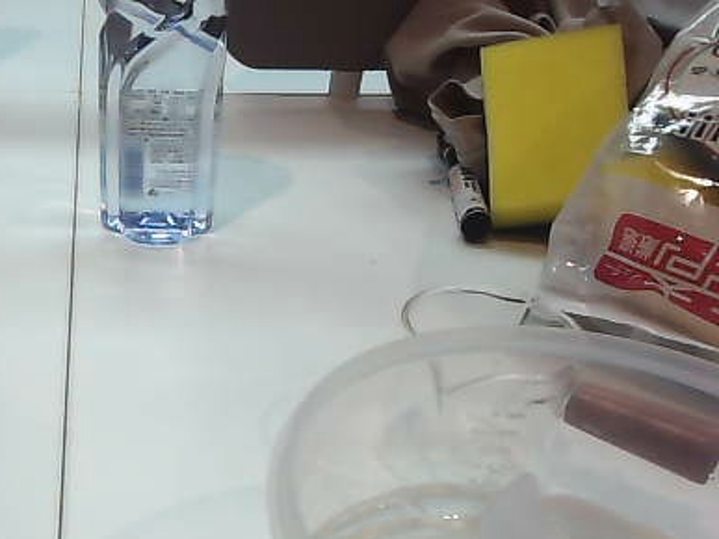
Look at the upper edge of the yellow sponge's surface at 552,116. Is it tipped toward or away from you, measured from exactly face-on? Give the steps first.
Normal (right, down, forward): (-0.17, -0.34, -0.93)
Result: Away.
